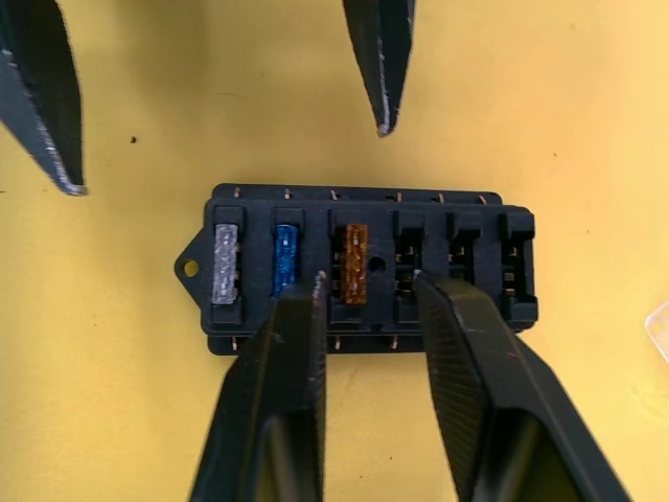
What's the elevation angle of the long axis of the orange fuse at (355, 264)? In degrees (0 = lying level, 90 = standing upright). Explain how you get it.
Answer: Ends: upper (358, 224); lower (352, 304)
Axis, lower to upper (right, down, forward): [0.08, -0.99, 0.11]
Up: [0.14, -0.10, -0.98]
Result: 0°
